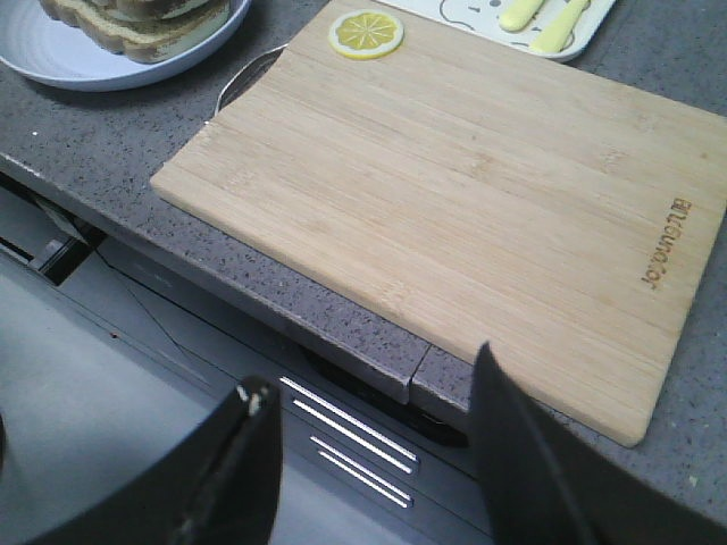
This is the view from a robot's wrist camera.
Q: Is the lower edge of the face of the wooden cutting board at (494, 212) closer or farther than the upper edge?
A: closer
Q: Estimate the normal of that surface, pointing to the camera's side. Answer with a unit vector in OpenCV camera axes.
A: x=-0.05, y=-0.50, z=-0.86
